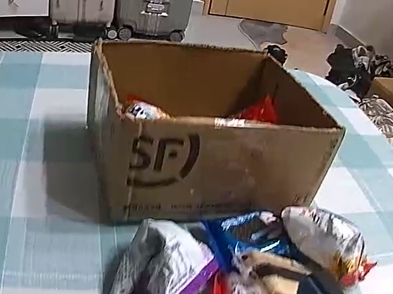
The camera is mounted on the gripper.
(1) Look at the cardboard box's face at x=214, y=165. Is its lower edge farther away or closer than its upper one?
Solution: Farther away.
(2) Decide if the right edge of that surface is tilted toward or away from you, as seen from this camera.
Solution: Away from me.
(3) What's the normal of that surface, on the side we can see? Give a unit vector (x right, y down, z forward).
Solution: (0.25, 0.59, -0.77)
